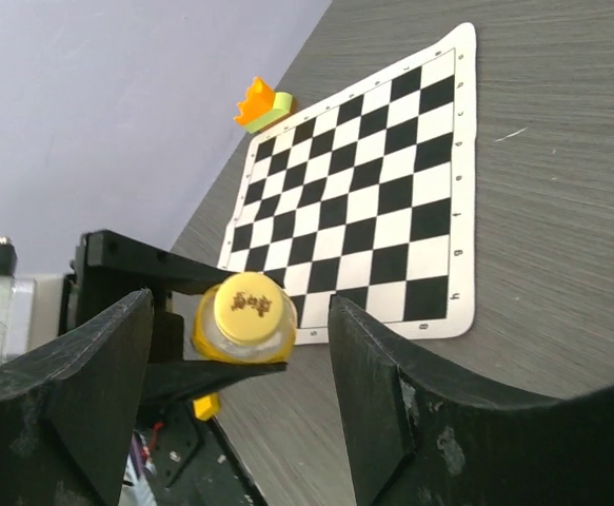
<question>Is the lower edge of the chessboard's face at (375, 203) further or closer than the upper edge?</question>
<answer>Closer</answer>
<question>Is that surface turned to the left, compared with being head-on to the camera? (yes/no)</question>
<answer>Yes</answer>
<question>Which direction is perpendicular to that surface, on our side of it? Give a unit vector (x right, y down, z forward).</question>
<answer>[-0.63, -0.43, -0.64]</answer>
